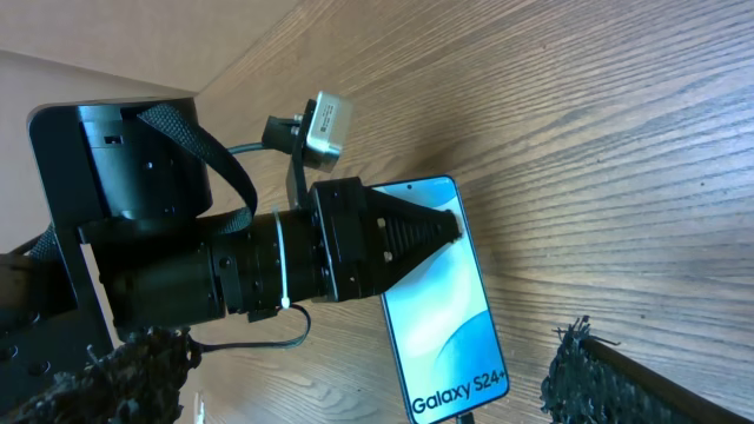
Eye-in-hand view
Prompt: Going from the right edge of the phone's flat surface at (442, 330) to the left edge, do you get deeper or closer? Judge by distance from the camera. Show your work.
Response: Normal (right, down, forward): [0.21, -0.24, -0.95]
Result: closer

